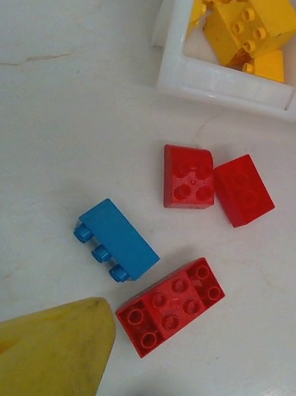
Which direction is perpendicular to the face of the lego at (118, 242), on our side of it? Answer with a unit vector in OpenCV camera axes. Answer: (0.21, -0.20, -0.96)
